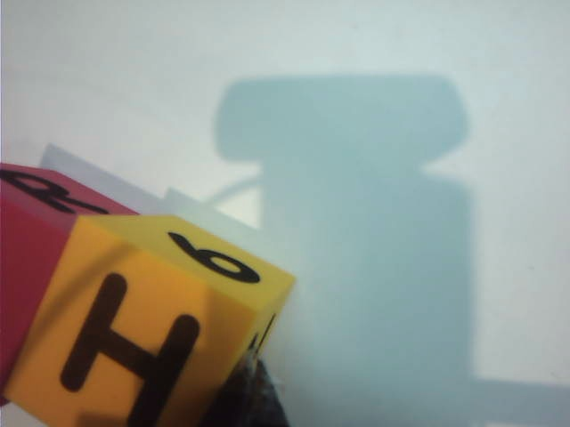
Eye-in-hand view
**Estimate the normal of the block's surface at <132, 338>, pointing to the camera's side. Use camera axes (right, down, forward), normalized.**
(-0.17, -0.02, -0.99)

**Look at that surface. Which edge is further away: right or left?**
the left edge

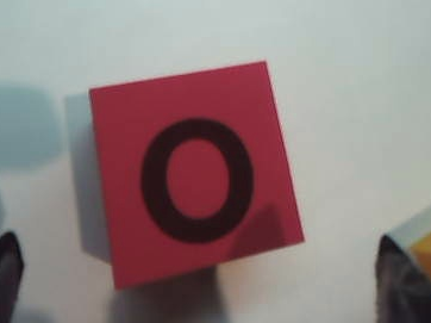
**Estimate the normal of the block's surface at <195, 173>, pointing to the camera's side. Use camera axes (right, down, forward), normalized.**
(0.15, -0.06, -0.99)

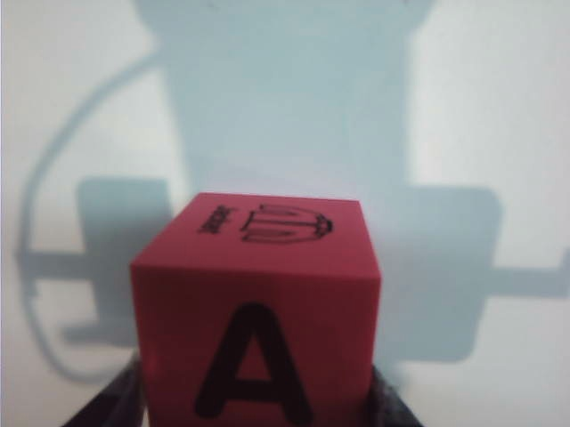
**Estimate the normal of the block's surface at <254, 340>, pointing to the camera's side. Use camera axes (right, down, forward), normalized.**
(-0.03, 0.33, -0.94)

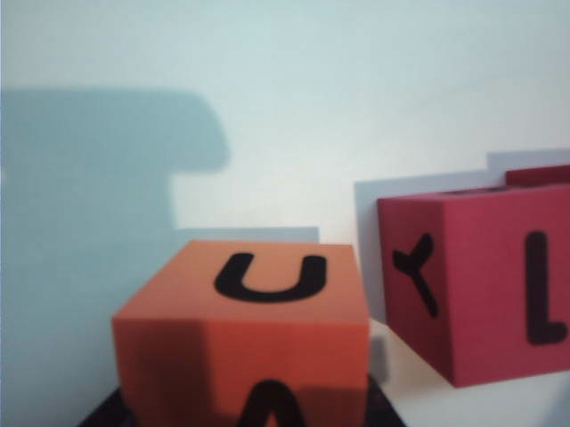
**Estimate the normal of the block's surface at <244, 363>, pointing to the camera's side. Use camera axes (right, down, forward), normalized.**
(-0.03, 0.15, -0.99)

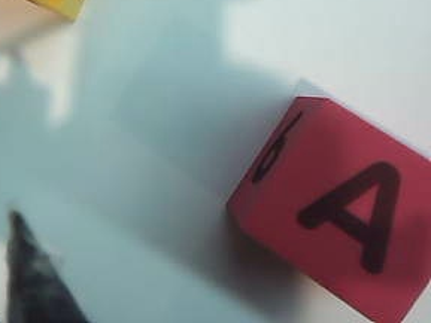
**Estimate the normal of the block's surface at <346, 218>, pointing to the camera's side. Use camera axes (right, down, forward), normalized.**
(0.05, 0.11, -0.99)

